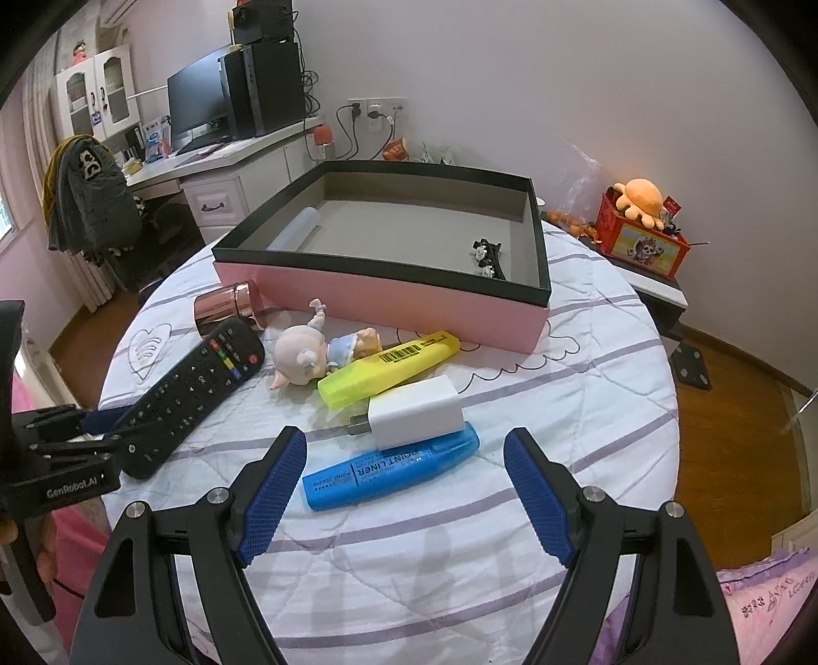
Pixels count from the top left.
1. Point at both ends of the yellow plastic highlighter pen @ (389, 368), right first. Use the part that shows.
(458, 338) and (321, 398)
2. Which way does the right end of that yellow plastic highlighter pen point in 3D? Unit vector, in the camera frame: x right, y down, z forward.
(0.81, -0.32, 0.49)
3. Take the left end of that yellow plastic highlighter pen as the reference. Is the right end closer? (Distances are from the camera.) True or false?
False
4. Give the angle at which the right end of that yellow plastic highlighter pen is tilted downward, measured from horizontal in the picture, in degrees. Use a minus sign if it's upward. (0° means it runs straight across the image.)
-24
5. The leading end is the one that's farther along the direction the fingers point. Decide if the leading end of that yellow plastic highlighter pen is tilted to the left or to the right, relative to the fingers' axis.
Right
